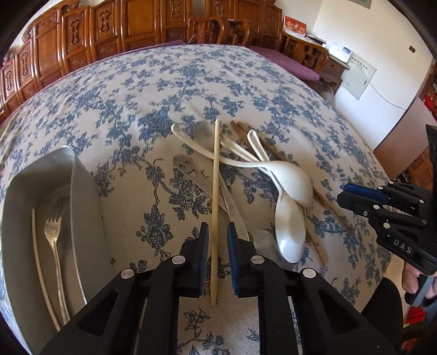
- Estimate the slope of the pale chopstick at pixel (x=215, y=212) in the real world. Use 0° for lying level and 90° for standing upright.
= 4 degrees
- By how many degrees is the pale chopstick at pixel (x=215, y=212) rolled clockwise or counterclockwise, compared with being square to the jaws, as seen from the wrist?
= 1 degree CW
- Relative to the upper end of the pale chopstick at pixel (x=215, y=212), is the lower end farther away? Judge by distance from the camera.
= No
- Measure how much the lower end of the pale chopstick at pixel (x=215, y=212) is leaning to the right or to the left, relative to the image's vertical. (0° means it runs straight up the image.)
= 1 degree left
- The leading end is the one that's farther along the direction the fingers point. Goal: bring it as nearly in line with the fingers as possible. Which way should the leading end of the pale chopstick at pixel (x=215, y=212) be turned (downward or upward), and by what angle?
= Turn it 48 degrees down
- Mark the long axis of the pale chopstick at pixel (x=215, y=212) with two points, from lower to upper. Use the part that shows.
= (x=213, y=305) and (x=217, y=119)
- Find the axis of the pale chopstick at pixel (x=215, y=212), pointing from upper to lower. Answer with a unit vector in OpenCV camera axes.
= [-0.01, 0.87, -0.49]
